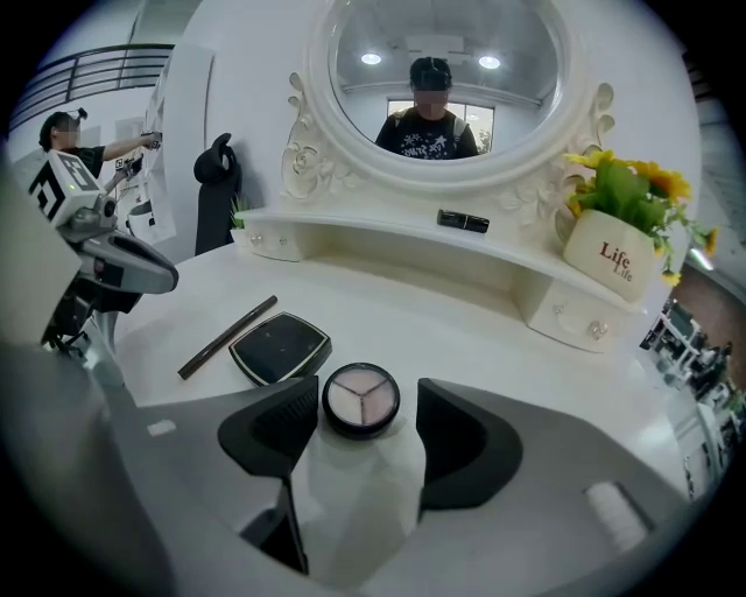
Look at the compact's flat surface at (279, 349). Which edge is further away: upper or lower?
The upper edge.
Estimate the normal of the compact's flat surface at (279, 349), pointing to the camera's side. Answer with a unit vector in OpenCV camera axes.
x=0.08, y=-0.83, z=-0.55
